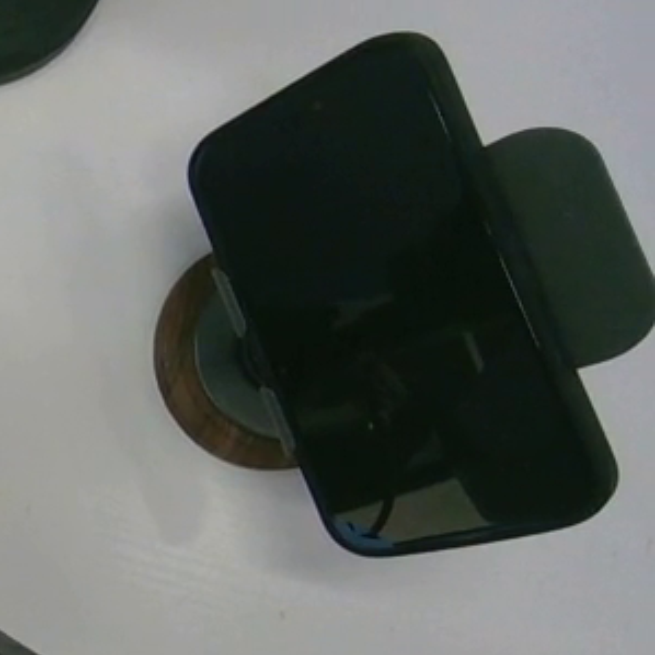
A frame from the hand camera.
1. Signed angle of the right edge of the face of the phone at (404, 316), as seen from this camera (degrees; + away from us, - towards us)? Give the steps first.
Normal (right, down, forward): x=-0.37, y=0.15, z=-0.92
Result: -19
